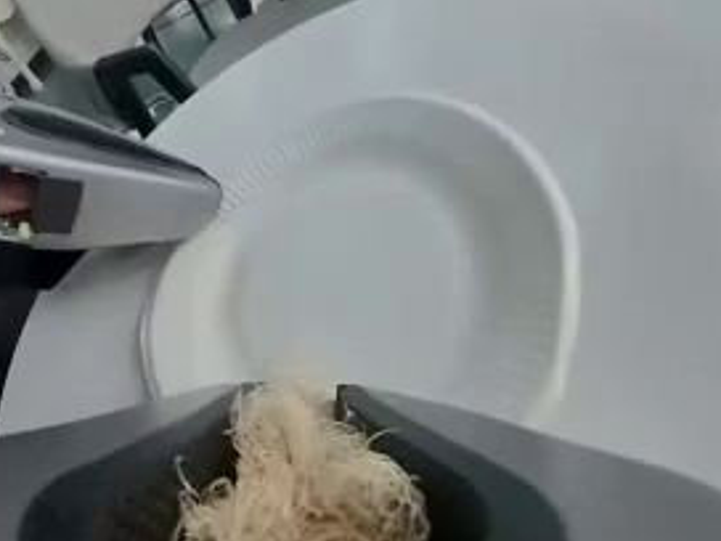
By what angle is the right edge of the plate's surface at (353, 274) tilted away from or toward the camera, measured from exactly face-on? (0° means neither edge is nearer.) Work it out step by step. Normal (right, down, forward): [-0.24, -0.37, -0.90]
Result: toward by 16°
